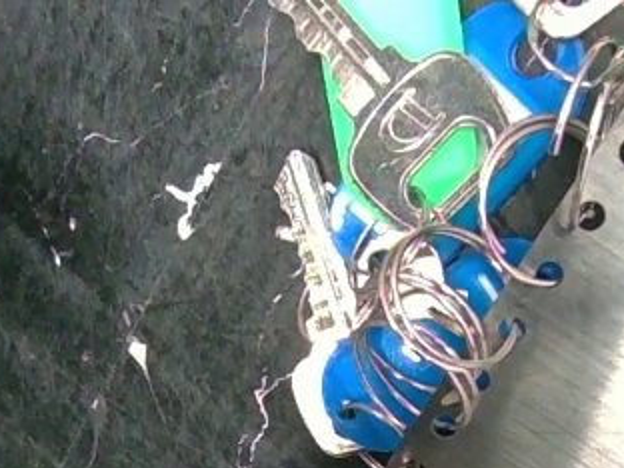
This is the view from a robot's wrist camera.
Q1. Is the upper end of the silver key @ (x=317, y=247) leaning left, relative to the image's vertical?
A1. yes

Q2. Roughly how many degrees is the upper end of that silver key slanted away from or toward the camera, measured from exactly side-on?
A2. 4 deg away

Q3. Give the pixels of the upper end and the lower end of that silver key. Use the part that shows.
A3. (x=290, y=151) and (x=342, y=338)

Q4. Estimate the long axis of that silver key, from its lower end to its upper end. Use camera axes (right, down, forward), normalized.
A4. [-0.27, -0.96, 0.08]

